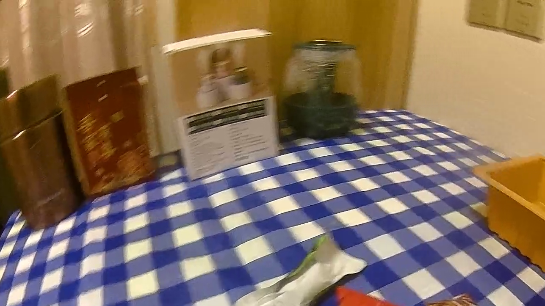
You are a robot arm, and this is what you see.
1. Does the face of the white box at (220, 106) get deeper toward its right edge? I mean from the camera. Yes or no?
yes
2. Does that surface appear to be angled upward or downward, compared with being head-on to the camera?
down
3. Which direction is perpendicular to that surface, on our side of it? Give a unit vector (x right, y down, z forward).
[0.36, 0.33, -0.87]
